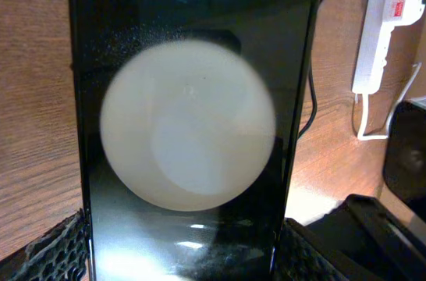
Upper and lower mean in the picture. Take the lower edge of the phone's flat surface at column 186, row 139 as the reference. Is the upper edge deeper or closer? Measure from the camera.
closer

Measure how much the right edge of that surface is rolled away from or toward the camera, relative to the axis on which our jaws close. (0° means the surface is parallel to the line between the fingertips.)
0 degrees

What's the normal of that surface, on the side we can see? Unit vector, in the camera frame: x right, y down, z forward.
[0.10, 0.28, -0.96]

